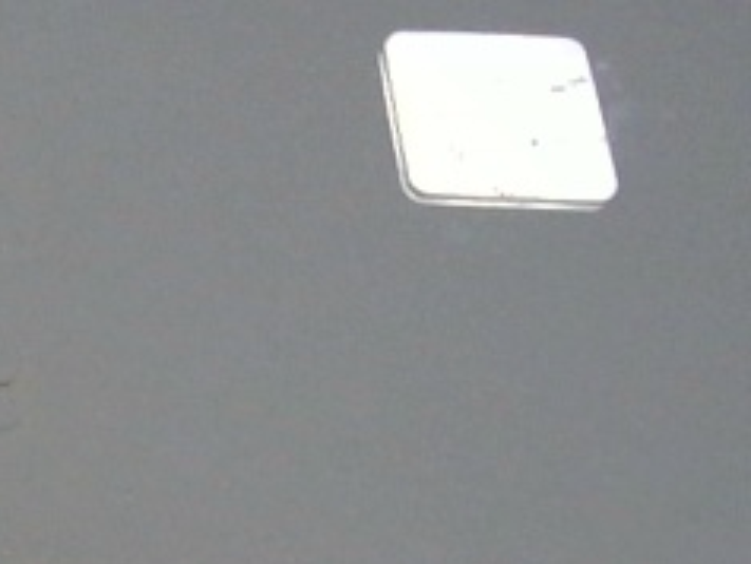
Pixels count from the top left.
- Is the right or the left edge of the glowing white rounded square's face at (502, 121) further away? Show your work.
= Normal (right, down, forward): (0.39, -0.65, -0.65)
Result: right
